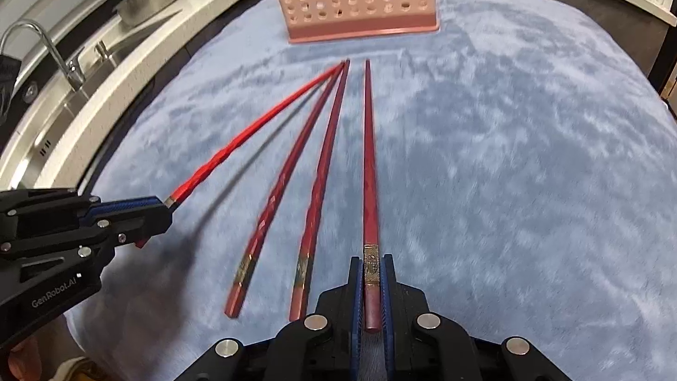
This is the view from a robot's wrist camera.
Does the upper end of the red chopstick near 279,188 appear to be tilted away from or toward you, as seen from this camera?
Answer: away
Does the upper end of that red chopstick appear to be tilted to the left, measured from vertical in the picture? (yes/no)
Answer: no
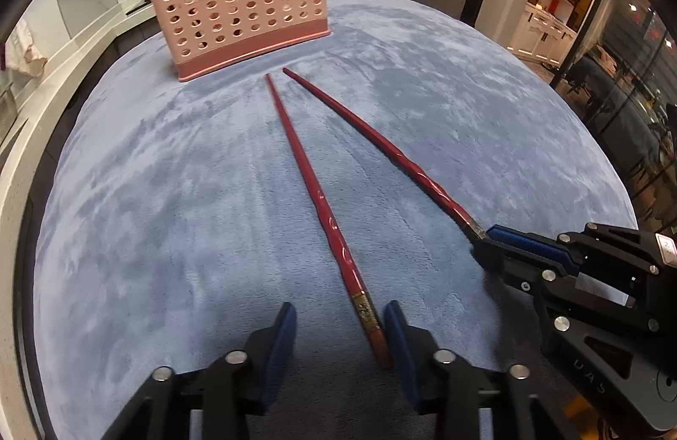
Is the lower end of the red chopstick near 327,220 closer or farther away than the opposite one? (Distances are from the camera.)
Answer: closer
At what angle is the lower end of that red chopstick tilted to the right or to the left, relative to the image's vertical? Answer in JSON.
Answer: {"direction": "right", "degrees": 23}
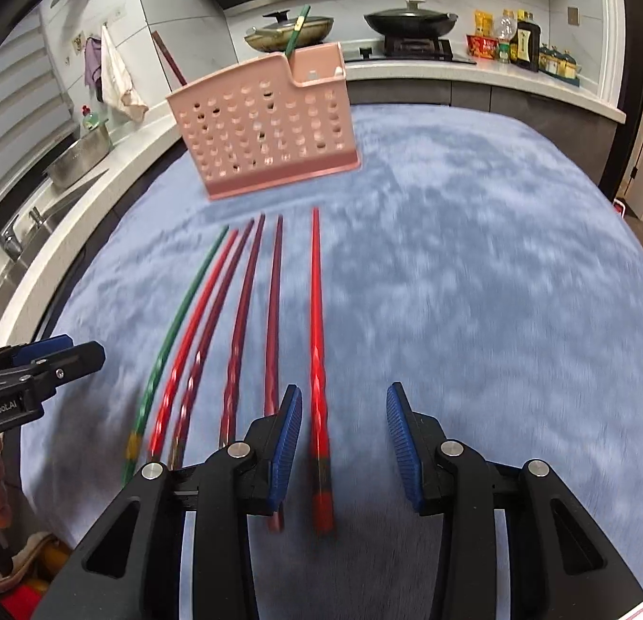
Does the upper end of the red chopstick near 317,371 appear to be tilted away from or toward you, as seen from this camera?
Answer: away
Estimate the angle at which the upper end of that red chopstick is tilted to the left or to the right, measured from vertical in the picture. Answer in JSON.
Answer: {"direction": "left", "degrees": 2}
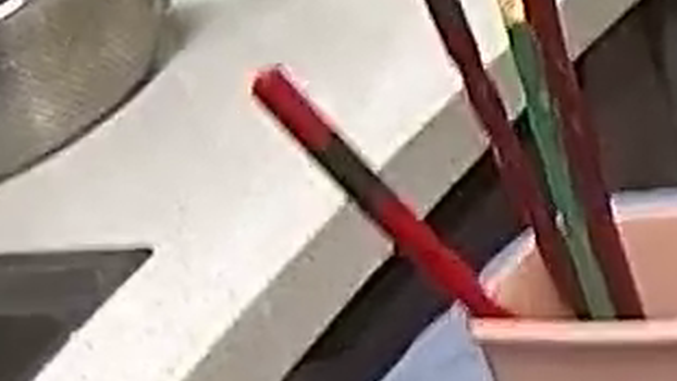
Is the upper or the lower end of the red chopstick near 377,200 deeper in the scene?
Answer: the lower end
